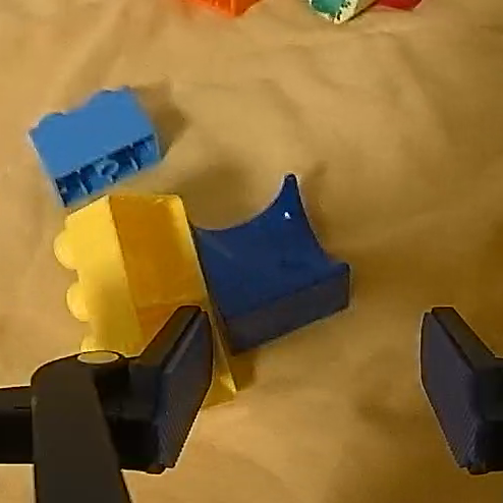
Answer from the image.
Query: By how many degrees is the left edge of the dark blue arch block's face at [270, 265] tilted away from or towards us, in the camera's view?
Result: towards us by 5°
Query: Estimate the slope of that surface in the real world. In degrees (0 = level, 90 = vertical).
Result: 9°
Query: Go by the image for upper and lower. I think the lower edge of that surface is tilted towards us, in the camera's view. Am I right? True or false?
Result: true
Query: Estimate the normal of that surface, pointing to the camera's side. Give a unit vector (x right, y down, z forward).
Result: (0.06, -0.59, -0.80)
